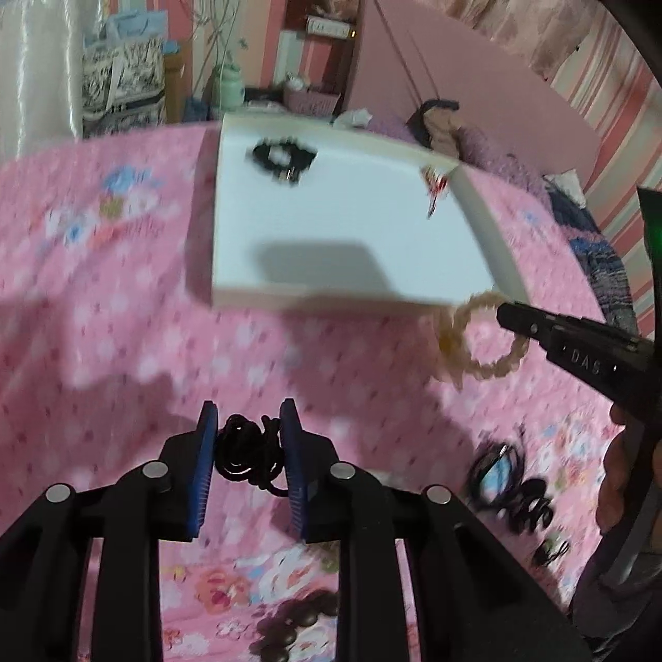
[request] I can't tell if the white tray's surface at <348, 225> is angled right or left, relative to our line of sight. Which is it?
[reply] right
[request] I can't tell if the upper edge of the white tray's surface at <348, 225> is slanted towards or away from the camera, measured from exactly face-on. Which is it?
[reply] away
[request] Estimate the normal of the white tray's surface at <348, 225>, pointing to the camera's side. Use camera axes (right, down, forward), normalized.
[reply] (0.33, -0.39, -0.86)
